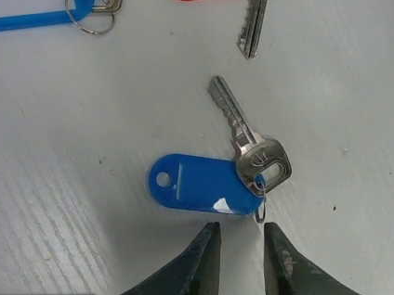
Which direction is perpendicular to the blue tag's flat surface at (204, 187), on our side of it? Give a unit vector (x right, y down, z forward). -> x=0.17, y=-0.13, z=-0.98
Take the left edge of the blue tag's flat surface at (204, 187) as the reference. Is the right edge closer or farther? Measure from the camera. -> farther
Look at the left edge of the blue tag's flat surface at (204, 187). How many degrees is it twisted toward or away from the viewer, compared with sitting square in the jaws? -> toward the viewer by 18 degrees
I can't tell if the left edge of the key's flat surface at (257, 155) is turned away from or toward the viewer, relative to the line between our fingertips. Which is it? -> toward the viewer
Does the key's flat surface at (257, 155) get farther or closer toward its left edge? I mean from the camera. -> closer
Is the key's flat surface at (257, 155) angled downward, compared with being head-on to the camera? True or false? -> false
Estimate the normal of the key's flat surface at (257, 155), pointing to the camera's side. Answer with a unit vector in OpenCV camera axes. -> x=0.23, y=-0.18, z=-0.96
